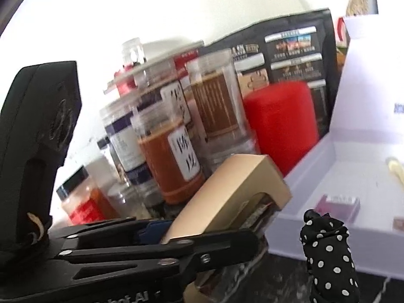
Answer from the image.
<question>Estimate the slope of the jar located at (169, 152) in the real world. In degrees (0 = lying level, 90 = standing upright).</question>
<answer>85 deg</answer>
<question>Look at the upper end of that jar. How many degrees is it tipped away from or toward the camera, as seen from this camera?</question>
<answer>13 deg toward</answer>
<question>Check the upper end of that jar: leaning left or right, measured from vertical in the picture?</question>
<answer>Left</answer>
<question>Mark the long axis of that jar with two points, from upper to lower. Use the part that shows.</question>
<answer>(154, 103) and (186, 201)</answer>
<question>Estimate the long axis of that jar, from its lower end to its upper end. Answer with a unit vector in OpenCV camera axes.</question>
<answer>x=-0.30, y=-0.92, z=-0.26</answer>
